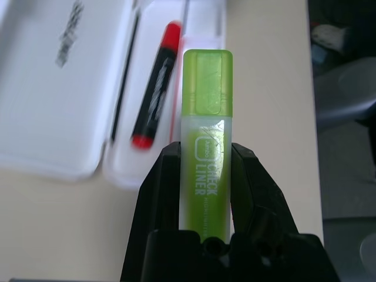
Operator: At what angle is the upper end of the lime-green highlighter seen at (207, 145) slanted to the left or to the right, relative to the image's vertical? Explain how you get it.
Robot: Ends: upper (212, 50); lower (201, 241)
Result: to the right by 4 deg
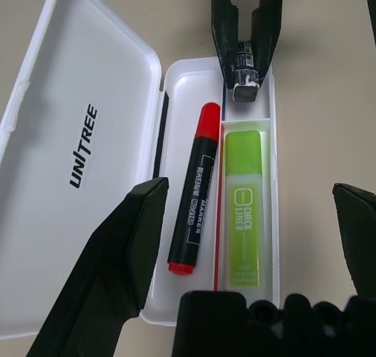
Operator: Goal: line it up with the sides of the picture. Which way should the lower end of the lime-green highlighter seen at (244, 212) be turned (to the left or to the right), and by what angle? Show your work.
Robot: Ends: lower (245, 299); upper (243, 130)
Result: turn it to the left by 1 deg
